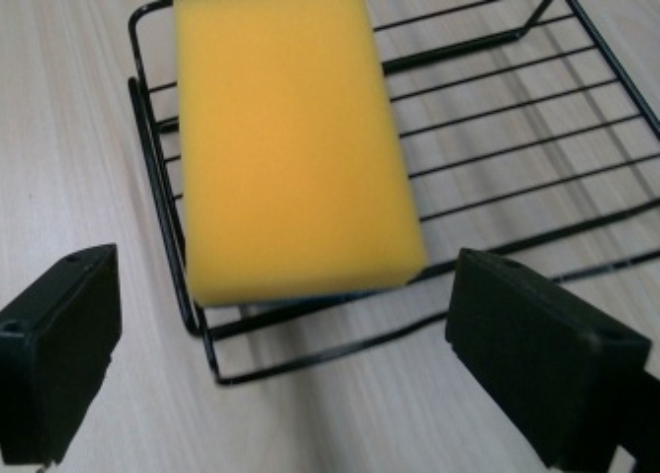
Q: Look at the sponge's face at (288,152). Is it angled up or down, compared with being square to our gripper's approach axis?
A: up
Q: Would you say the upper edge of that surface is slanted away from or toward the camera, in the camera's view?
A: away
